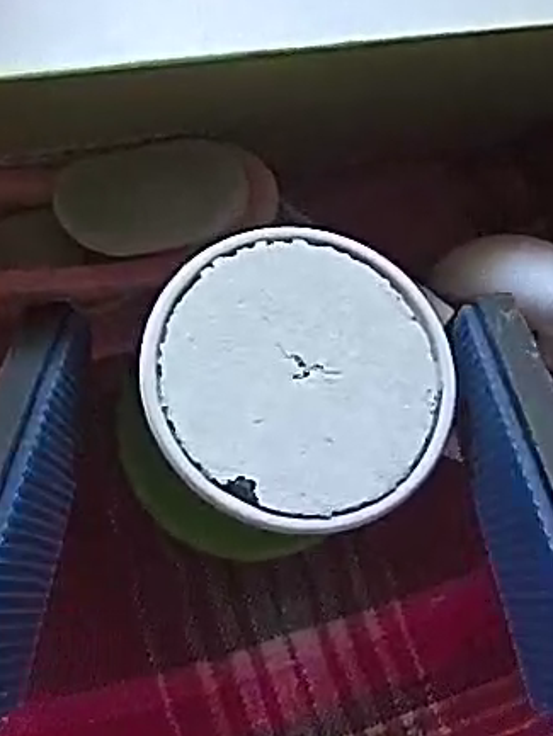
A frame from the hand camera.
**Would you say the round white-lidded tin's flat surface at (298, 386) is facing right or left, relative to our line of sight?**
right

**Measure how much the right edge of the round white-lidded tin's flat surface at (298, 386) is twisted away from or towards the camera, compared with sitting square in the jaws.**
away by 11 degrees

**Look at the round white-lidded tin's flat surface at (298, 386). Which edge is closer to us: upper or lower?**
lower

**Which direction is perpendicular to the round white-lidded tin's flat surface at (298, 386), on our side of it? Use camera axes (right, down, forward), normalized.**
x=0.21, y=-0.29, z=-0.93

